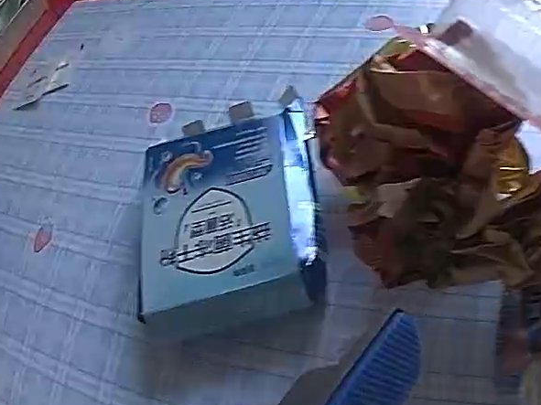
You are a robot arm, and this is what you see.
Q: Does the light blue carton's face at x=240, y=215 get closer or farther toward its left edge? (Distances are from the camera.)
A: Farther
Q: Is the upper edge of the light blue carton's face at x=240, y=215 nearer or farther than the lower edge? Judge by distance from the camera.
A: Farther
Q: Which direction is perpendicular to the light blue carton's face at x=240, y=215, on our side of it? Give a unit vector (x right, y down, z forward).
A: x=-0.27, y=-0.59, z=-0.76
